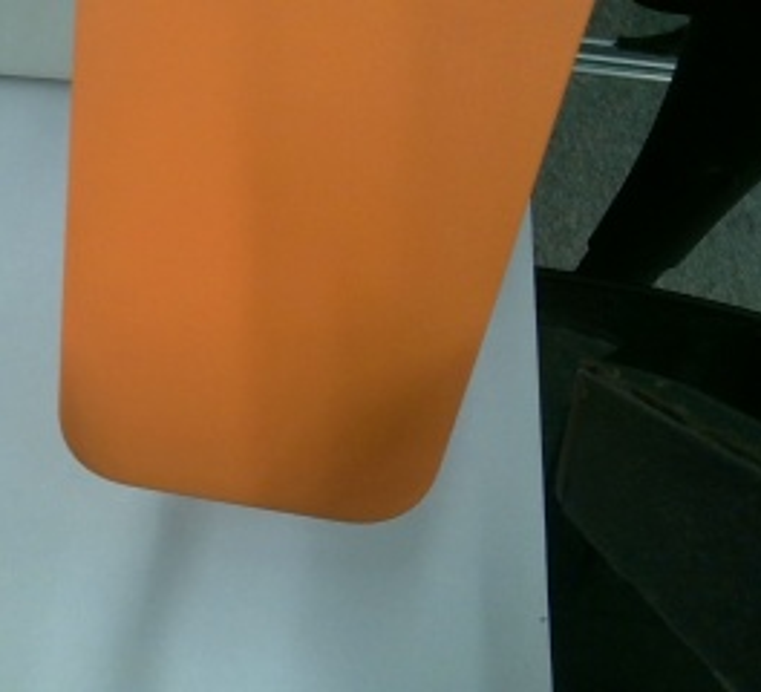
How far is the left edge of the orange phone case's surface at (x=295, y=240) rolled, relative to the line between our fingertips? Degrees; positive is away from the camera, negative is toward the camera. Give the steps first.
Normal (right, down, forward): [0.19, 0.37, -0.91]
Line between the fingertips: [0.96, 0.00, 0.29]
Result: 5
